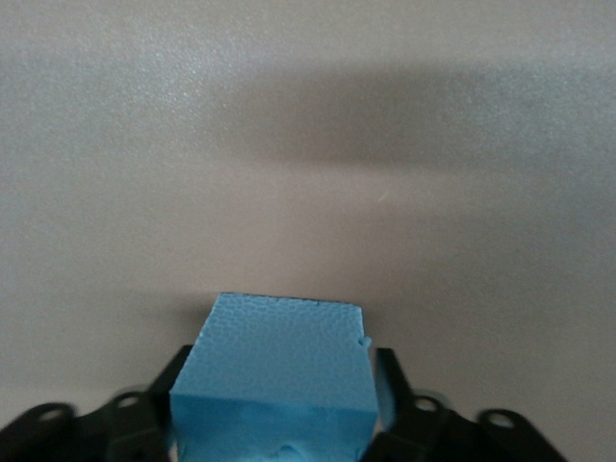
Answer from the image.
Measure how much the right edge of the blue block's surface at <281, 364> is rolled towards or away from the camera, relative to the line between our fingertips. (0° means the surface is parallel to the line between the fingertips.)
6° away

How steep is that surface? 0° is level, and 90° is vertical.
84°

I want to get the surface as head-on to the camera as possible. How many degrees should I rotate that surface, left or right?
turn it 3° left

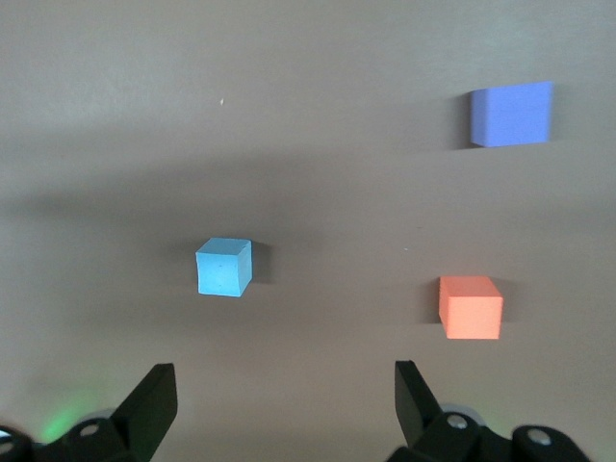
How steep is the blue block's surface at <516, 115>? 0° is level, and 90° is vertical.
3°

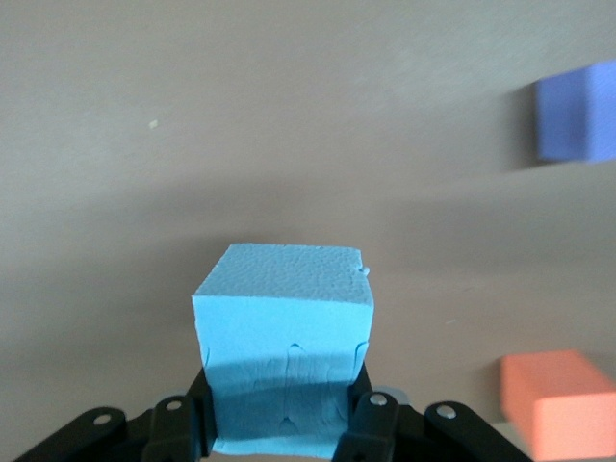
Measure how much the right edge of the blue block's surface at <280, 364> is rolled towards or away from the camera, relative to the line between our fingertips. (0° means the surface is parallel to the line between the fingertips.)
3° towards

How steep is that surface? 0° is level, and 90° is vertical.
1°

